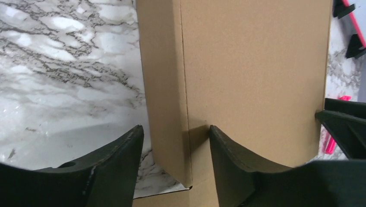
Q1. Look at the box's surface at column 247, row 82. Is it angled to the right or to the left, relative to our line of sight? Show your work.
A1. Normal (right, down, forward): x=0.55, y=0.12, z=-0.83
Result: to the right

